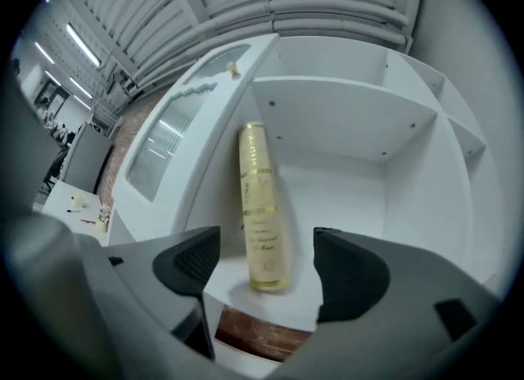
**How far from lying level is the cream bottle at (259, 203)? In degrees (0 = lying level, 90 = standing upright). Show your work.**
Ends: upper (251, 122); lower (271, 291)
Axis, lower to upper (right, down, forward): x=-0.12, y=-0.96, z=0.24
Up: x=-0.26, y=0.95, z=-0.17
Result: 68 degrees

